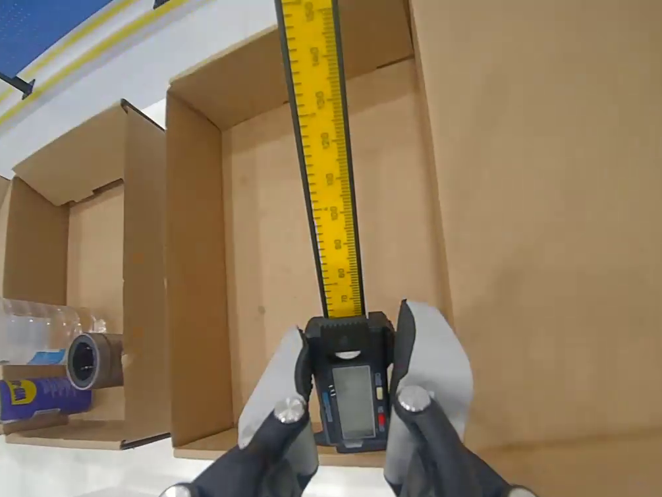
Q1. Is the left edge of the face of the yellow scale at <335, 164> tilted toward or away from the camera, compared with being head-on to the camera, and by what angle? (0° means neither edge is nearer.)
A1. Away by 1 degree.

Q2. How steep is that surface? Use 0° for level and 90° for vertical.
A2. 40 degrees.

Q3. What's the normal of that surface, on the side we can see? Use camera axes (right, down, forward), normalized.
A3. (-0.03, 0.28, -0.96)

